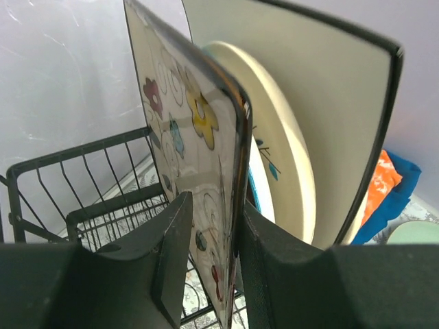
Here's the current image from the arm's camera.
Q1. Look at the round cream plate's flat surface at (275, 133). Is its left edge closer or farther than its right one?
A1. farther

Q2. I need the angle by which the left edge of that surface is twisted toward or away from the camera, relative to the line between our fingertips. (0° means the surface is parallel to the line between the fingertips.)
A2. 62 degrees away from the camera

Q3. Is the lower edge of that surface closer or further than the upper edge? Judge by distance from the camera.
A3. further

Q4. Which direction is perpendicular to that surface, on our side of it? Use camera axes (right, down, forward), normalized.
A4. (-0.88, 0.27, -0.40)

